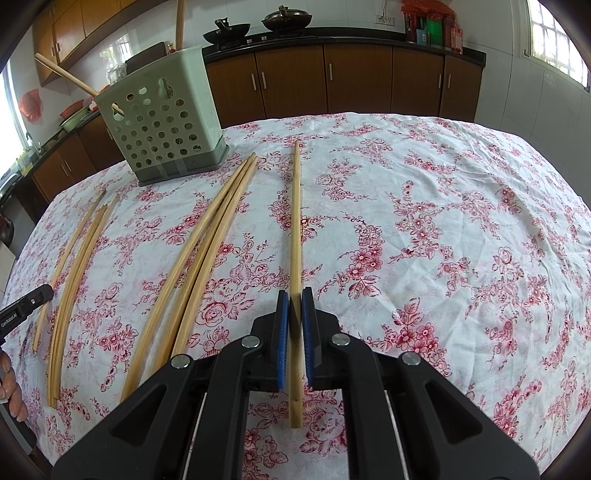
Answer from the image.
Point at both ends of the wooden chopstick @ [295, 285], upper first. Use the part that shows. [296, 140] and [294, 428]
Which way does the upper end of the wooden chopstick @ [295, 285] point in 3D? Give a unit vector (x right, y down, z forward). (0.01, -0.77, 0.63)
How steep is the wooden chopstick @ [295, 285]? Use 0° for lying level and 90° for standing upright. 1 degree
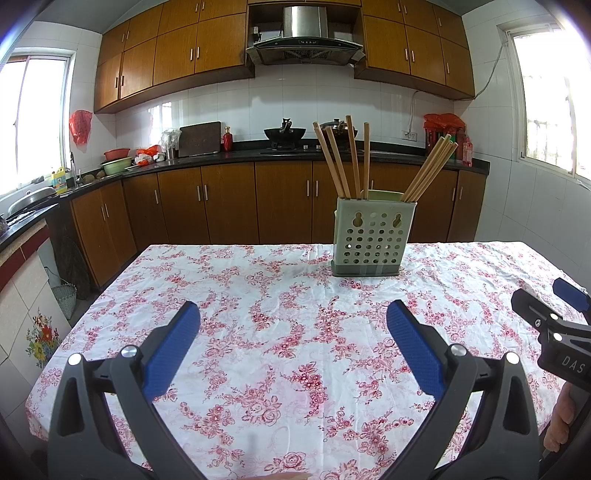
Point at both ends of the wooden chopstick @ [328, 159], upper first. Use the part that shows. [314, 122] and [342, 198]
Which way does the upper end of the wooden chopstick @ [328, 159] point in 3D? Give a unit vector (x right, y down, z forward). (-0.37, -0.63, -0.68)
